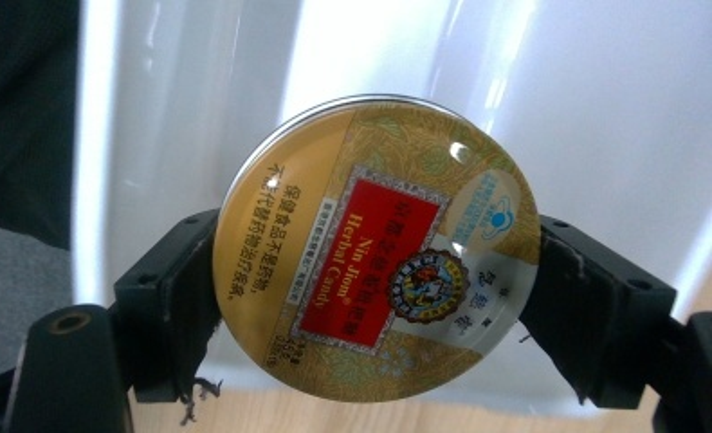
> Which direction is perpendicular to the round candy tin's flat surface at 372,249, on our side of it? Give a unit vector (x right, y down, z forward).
(0.11, 0.33, -0.94)
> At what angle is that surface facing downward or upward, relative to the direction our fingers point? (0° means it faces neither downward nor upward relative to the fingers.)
1° downward.
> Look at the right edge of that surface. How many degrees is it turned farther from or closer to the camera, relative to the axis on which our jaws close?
2° farther from the camera.
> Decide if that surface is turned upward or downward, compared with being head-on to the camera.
Downward.
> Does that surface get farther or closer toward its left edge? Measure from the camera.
Closer.
